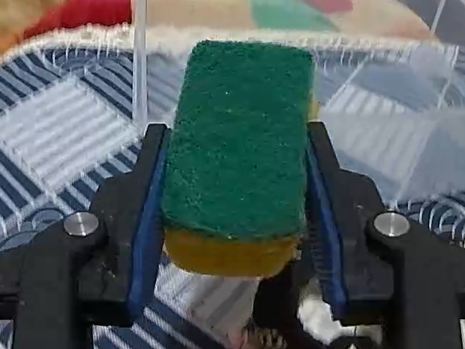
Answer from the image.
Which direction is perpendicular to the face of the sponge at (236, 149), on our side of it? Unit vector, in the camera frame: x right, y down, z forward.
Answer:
[0.03, -0.47, -0.88]
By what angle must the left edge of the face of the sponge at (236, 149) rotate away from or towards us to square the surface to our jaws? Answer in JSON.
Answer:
{"turn": "away", "degrees": 2}
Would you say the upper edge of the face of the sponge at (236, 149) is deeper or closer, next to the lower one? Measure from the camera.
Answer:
deeper
